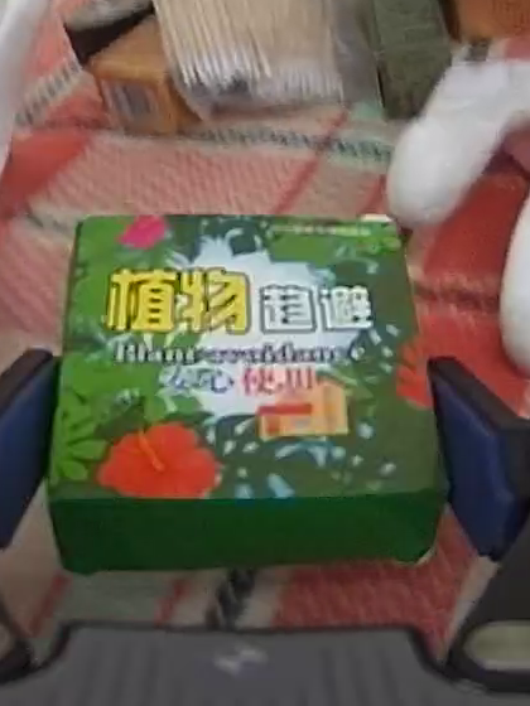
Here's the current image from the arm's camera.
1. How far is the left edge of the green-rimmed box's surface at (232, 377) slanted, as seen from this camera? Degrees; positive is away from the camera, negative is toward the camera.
0
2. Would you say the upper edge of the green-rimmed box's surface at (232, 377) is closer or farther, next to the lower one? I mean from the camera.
farther
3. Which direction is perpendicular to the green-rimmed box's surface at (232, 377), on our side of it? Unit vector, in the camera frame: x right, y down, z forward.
(0.03, -0.61, -0.79)
